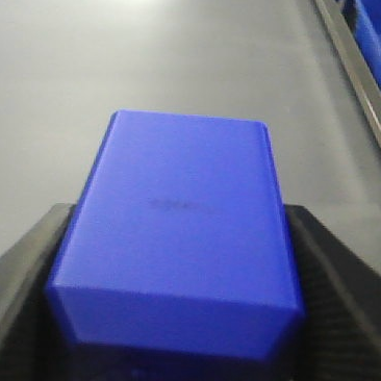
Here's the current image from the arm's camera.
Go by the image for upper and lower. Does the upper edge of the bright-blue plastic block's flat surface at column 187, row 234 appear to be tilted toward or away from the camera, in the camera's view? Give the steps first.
Normal (right, down, forward): x=0.02, y=-0.85, z=-0.52
Result: away from the camera
